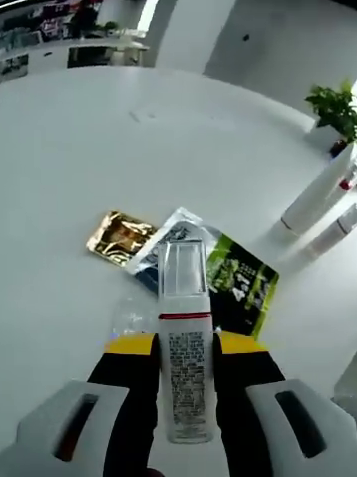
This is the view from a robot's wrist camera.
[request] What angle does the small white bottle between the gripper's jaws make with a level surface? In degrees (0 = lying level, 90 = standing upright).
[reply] 15 degrees.
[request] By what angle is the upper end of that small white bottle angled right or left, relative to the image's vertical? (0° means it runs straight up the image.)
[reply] Left by 2 degrees.
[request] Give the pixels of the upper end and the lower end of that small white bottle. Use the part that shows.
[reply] (182,241) and (189,443)
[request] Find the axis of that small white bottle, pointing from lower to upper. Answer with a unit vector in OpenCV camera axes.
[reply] (-0.03, -0.95, 0.31)
